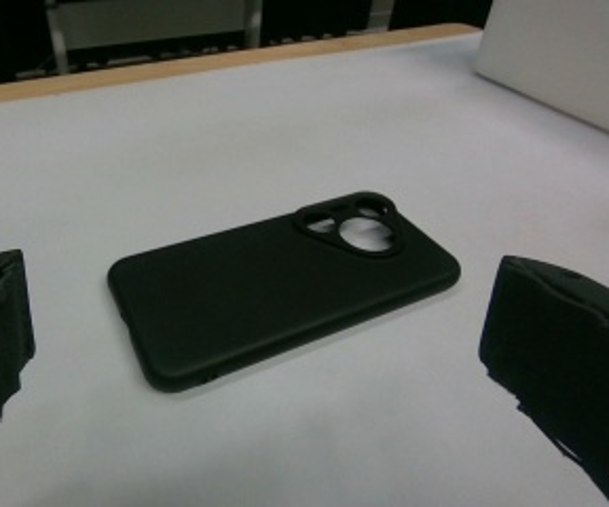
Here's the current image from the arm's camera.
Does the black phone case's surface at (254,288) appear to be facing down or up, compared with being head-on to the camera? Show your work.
Normal (right, down, forward): (0.16, -0.74, -0.65)
Result: Up.
